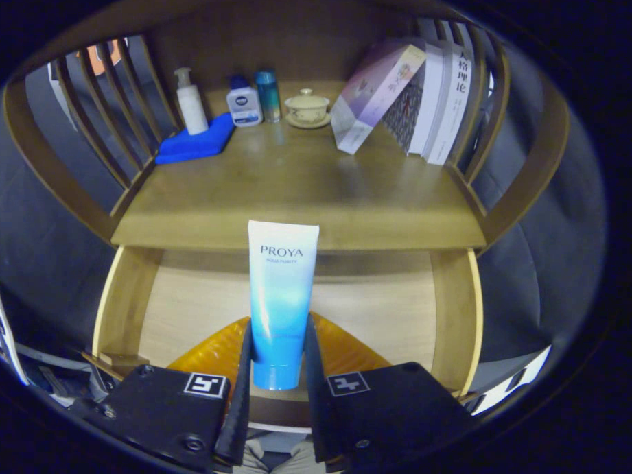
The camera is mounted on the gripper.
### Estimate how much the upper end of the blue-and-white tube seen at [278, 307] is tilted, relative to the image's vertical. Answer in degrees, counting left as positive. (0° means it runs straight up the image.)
-3

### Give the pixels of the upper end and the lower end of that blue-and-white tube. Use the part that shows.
[282, 221] and [274, 390]

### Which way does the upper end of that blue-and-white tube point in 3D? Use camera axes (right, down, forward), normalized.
[0.02, -1.00, 0.08]

